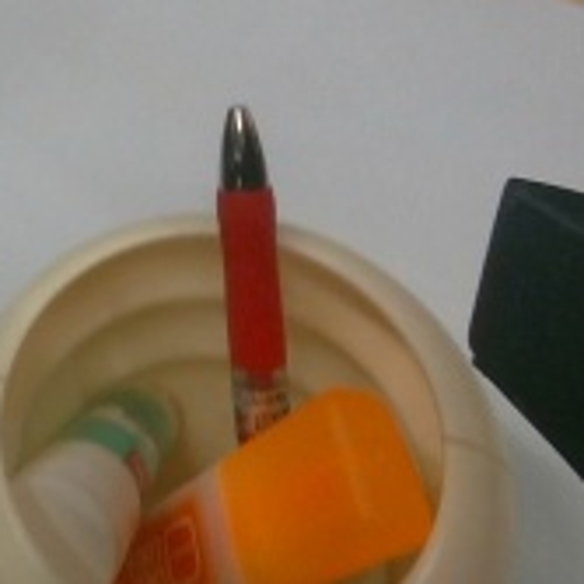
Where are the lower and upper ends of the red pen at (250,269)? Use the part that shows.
(262,439) and (237,109)
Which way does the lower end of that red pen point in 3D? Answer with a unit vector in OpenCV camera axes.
x=0.04, y=0.96, z=0.29
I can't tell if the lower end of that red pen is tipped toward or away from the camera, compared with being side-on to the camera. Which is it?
away from the camera
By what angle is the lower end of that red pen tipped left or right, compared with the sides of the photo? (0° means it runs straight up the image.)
right by 4 degrees
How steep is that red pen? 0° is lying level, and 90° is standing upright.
48 degrees
